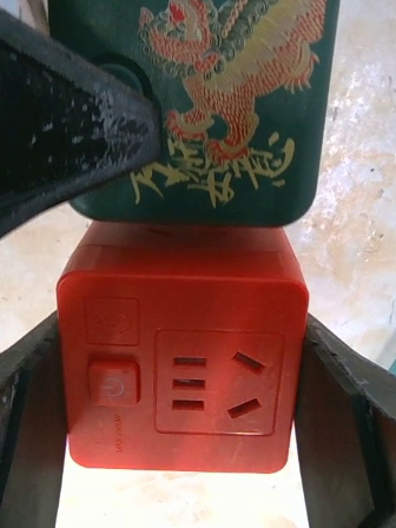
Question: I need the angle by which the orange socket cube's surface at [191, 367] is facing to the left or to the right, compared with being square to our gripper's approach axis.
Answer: 0 degrees

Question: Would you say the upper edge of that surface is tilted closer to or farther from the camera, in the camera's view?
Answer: closer

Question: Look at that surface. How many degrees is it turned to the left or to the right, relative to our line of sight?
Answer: left by 1 degree

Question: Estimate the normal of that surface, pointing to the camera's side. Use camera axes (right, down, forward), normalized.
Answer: (0.00, 0.37, -0.93)

